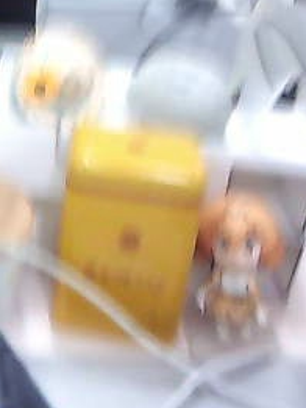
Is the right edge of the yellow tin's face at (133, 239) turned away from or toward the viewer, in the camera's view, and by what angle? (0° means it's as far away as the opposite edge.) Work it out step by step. Normal (right, down, forward): (0.05, 0.48, -0.87)
Result: Away from the viewer by 1 deg.
